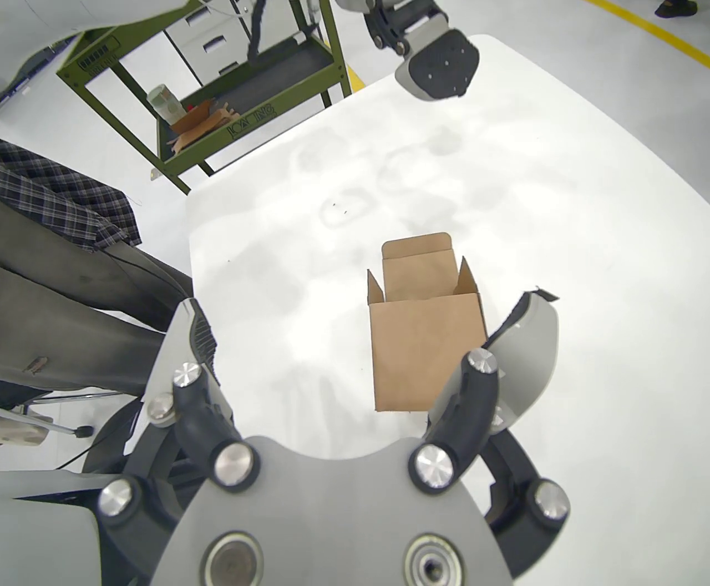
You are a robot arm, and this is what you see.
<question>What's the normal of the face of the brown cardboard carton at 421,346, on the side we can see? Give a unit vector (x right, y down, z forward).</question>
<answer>[-0.26, -0.20, -0.94]</answer>
